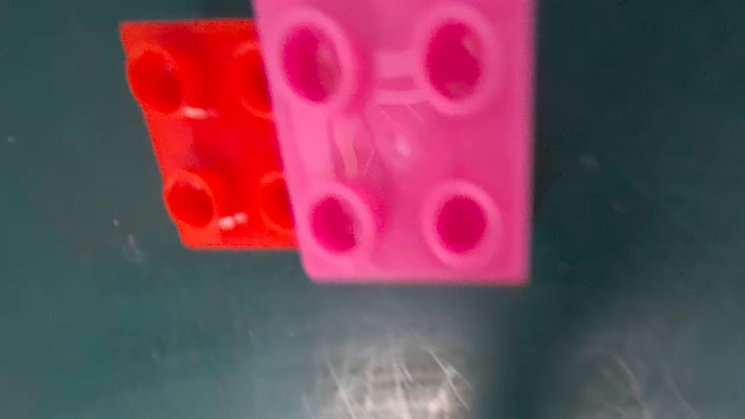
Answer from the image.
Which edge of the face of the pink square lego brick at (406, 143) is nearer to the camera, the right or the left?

right

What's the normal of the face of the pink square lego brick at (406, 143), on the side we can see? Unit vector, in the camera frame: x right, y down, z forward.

x=-0.27, y=0.08, z=-0.96

